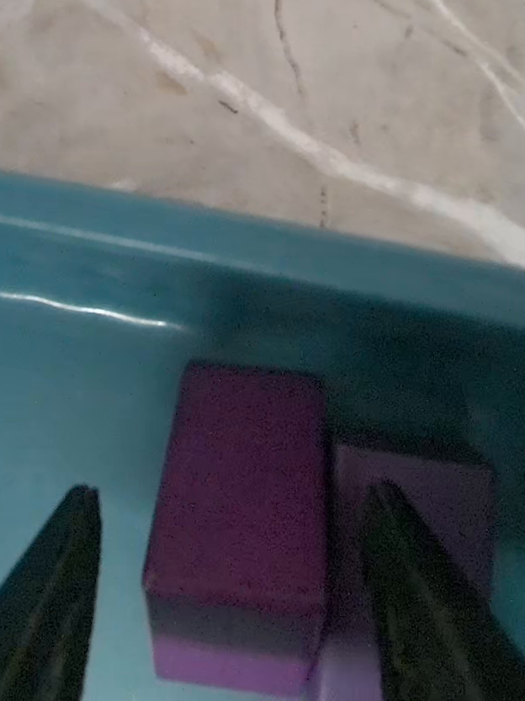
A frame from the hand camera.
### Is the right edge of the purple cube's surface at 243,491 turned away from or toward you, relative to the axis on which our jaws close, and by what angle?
1 degree away from me.

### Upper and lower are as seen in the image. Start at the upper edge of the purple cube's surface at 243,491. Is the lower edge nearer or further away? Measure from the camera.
Nearer.

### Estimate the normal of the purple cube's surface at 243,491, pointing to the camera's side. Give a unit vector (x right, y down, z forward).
(0.05, -0.61, -0.79)

